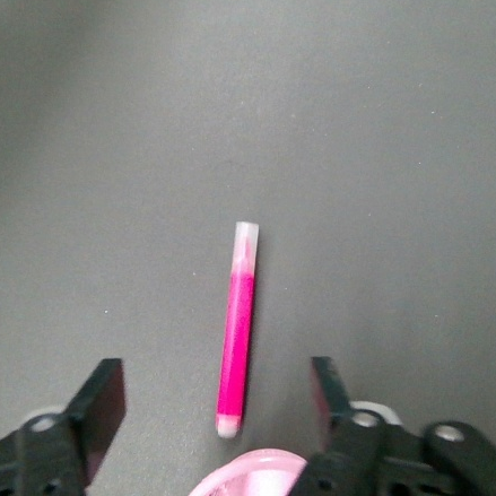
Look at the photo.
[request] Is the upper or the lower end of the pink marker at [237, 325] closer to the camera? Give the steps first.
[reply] Ends: upper [246, 222]; lower [228, 438]
Axis, lower to upper (right, down, forward): x=0.08, y=-0.93, z=0.36
Result: Lower.
